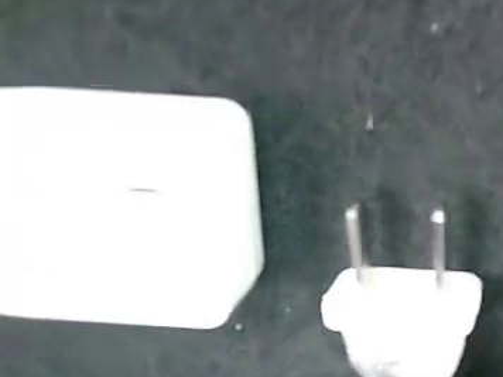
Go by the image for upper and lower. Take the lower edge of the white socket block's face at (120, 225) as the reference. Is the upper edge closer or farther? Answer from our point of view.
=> closer
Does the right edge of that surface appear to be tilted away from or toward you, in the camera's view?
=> toward me
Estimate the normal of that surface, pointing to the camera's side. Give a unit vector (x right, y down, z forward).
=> [-0.30, 0.24, -0.92]
